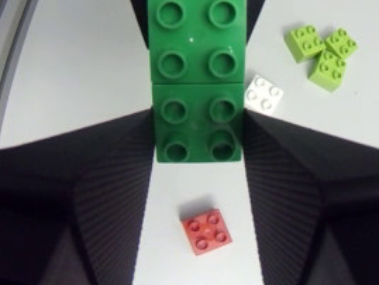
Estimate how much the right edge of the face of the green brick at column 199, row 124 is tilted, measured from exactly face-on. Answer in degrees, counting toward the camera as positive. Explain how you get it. Normal (right, down, forward): (-0.03, 0.48, -0.88)
Result: 0
